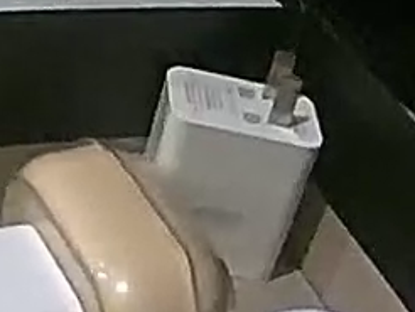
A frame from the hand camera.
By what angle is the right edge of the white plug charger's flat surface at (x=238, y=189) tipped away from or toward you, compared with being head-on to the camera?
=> Away by 8°
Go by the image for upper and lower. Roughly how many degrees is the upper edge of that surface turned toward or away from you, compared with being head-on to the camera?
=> Toward by 35°
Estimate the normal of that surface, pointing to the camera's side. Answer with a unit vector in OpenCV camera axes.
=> x=0.10, y=0.55, z=-0.83
